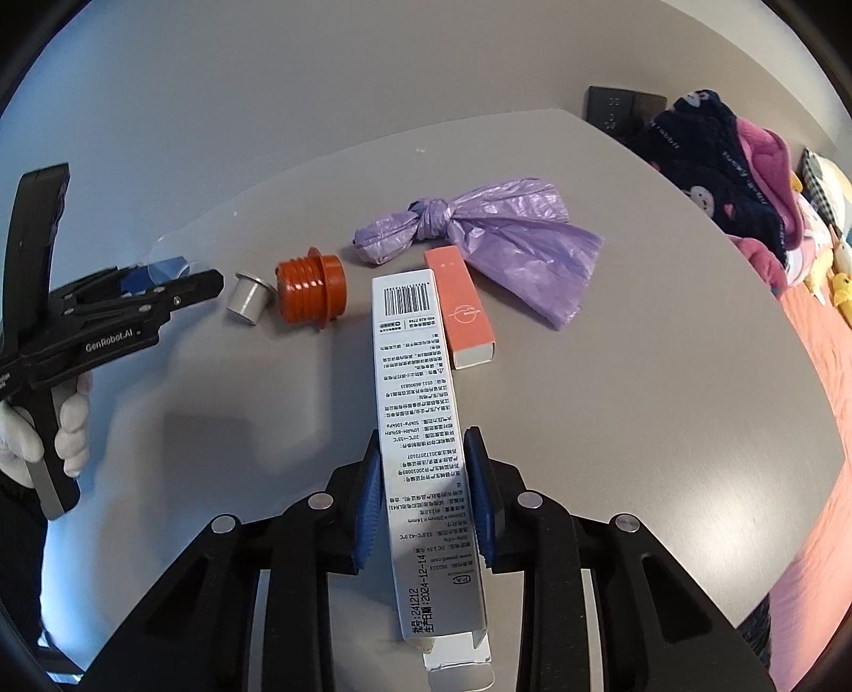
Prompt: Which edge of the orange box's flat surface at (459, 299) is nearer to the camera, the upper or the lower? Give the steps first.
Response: Normal (right, down, forward): x=-0.13, y=-0.48, z=-0.86
Result: Lower

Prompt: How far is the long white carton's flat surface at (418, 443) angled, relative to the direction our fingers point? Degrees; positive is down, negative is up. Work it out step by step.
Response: Normal (right, down, forward): x=-0.09, y=-0.49, z=-0.87
Fingers: x=0.00, y=-0.22, z=0.98
Result: -42

